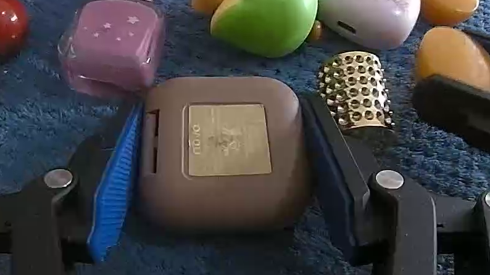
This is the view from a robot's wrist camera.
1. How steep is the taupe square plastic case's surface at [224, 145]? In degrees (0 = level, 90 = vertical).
4 degrees
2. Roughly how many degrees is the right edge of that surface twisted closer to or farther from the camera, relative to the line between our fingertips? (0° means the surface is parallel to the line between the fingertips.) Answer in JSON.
{"direction": "farther", "degrees": 3}
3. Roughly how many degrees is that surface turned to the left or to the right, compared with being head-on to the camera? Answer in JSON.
{"direction": "right", "degrees": 4}
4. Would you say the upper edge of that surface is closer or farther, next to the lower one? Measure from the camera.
Farther
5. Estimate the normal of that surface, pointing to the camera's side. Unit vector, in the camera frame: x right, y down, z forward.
(0.12, -0.38, -0.92)
